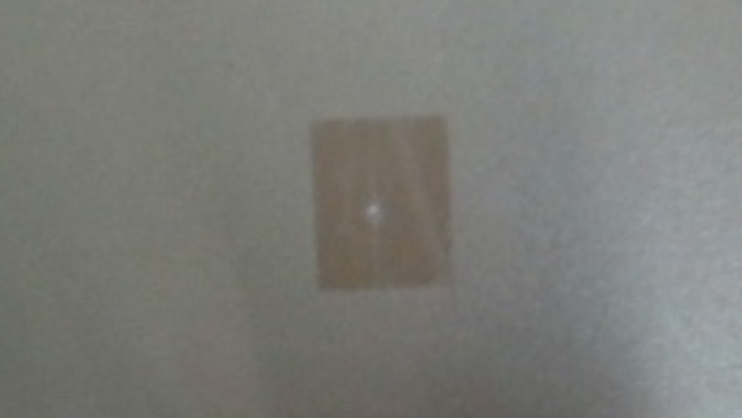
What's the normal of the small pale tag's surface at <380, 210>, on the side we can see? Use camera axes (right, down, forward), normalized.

x=-0.19, y=-0.18, z=-0.97

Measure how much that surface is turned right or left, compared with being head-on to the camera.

left by 10°

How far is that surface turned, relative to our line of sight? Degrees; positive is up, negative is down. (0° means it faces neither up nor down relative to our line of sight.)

10

